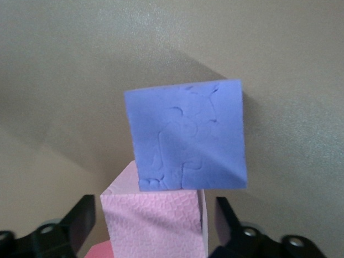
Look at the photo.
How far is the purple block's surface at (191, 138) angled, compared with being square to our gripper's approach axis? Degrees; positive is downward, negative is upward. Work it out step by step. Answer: Normal (right, down, forward): (-0.17, 0.22, -0.96)
Fingers: (-0.01, -0.09, 1.00)
Result: 8
